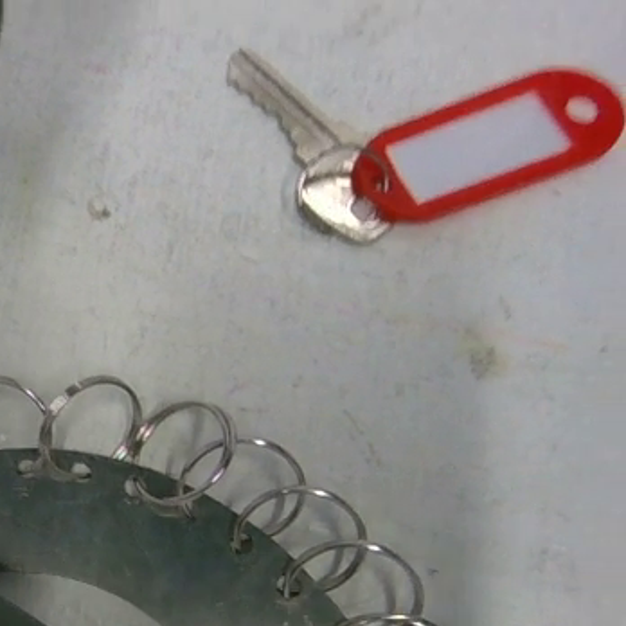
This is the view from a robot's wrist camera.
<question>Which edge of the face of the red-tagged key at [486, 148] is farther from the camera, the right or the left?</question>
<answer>Right</answer>
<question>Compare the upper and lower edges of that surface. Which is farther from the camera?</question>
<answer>Upper</answer>
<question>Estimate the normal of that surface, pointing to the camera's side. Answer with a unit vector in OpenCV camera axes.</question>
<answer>[0.26, -0.35, -0.90]</answer>
